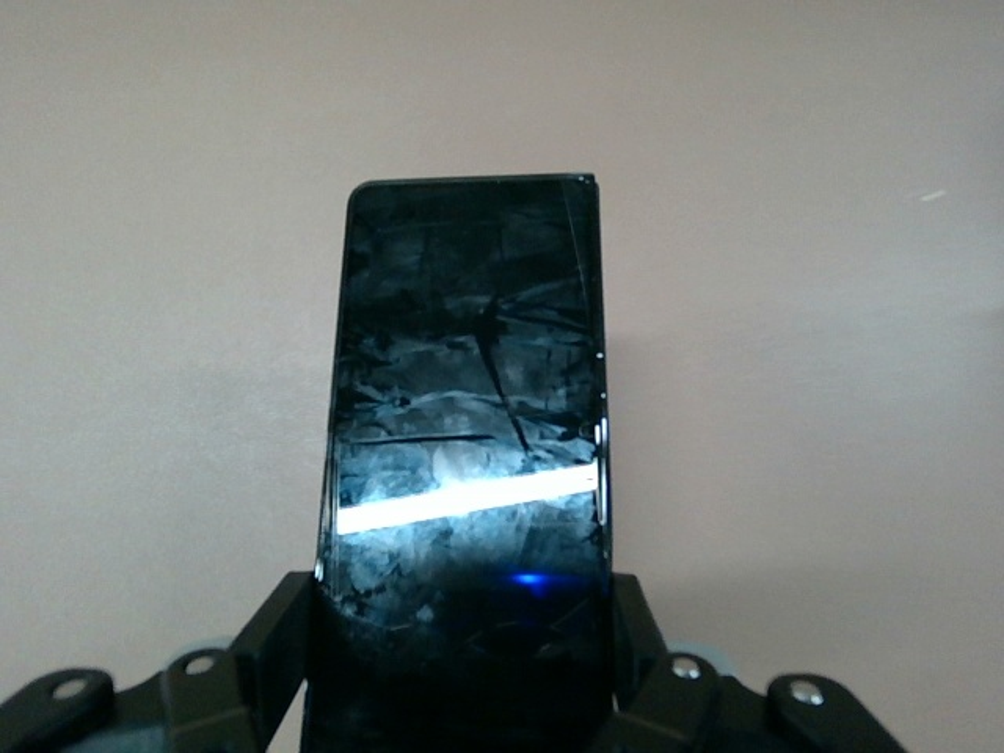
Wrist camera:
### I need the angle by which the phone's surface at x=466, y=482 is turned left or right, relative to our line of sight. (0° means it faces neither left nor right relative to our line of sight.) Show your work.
Normal (right, down, forward): x=-0.06, y=-0.28, z=-0.96
Result: Left by 7°.

